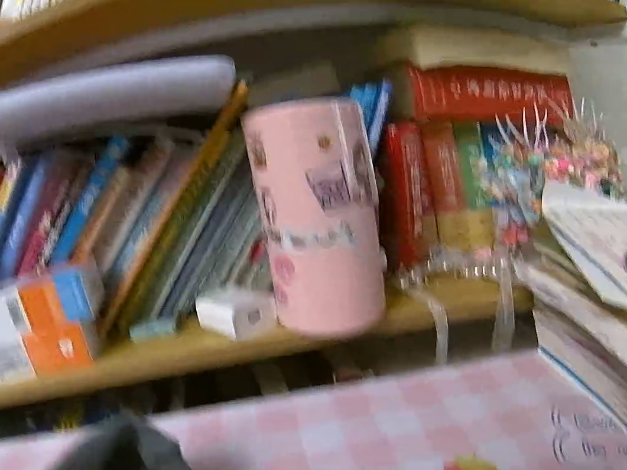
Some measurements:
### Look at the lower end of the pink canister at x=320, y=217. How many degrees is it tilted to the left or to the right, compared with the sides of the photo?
right by 8°

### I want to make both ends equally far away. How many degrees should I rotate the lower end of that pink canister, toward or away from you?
turn it toward me by 8°

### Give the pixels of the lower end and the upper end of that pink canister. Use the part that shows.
x=333, y=336 and x=300, y=100

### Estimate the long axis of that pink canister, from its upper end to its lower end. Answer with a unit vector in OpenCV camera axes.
x=0.11, y=0.98, z=0.16

